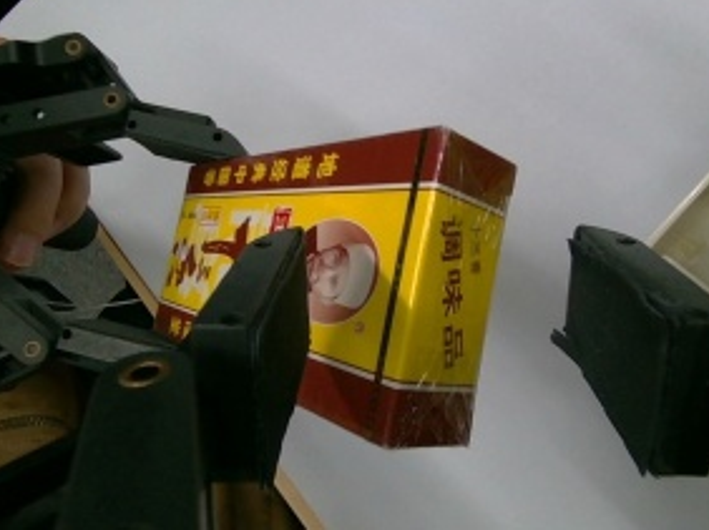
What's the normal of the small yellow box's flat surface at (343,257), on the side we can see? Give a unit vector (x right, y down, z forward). [-0.73, -0.12, -0.67]
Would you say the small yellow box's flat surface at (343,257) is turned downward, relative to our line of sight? No
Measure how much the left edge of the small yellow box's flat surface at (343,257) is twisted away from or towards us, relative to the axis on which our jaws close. 43° away from us
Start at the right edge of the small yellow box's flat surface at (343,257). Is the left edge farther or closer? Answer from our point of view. Farther
